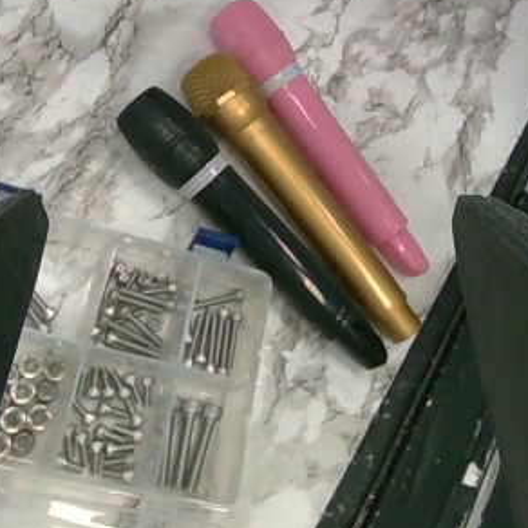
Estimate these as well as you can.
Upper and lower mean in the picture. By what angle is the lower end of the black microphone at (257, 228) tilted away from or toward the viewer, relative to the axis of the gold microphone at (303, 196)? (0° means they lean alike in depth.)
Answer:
3° away
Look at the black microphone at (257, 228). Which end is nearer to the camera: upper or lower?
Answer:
upper
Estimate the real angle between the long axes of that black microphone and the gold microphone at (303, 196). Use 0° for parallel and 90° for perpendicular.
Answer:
7°
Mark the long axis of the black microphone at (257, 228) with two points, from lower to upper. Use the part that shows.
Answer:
(384, 361) and (134, 100)
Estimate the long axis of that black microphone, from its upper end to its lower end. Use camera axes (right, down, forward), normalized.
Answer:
[0.68, 0.70, 0.22]
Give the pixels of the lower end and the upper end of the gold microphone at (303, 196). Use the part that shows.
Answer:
(411, 336) and (199, 61)
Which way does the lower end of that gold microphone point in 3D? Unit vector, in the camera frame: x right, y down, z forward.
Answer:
[0.61, 0.77, 0.17]
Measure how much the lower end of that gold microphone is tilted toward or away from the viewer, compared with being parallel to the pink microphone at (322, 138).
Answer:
2° away
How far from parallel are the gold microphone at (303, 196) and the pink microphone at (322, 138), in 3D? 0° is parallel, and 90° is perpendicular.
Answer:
3°
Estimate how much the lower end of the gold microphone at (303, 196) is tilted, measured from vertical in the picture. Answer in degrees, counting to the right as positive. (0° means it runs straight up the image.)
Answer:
38
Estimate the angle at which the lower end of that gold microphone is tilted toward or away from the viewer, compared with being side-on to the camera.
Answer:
8° away
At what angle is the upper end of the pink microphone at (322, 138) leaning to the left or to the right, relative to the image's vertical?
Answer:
35° left
